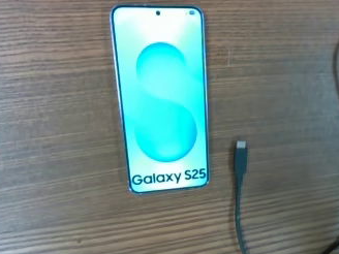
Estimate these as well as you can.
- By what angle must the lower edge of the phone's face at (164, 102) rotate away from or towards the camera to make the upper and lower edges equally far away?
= Turn it towards the camera by 3°
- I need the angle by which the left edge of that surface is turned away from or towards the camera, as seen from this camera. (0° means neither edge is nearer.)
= Towards the camera by 7°
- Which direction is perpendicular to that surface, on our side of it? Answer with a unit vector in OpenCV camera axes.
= [0.13, 0.11, -0.99]
